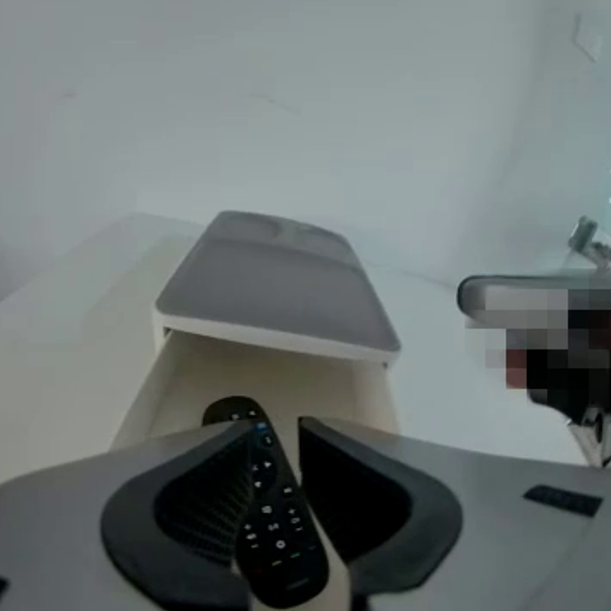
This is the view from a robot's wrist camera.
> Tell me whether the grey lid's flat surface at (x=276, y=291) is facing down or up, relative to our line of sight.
Up
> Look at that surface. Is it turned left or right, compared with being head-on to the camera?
Right
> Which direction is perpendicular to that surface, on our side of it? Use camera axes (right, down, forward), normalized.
(0.25, -0.78, -0.57)
